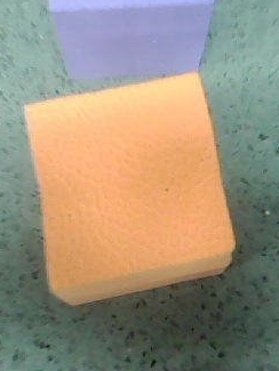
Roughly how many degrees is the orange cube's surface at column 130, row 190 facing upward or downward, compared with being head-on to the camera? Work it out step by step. Normal (right, down, forward): [-0.02, -0.23, -0.97]
Result: Up by 13 deg.
